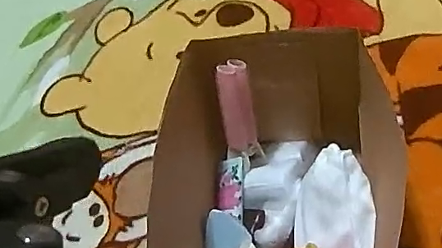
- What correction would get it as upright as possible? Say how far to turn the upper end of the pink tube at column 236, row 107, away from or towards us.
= Turn it towards us by 12°
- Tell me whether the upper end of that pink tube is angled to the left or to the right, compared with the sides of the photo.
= Left
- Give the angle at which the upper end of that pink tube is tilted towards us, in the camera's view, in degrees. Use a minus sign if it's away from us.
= 35
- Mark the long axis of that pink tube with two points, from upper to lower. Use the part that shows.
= column 228, row 60 and column 244, row 154
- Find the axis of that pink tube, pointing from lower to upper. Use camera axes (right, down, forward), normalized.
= [-0.15, -0.80, -0.58]
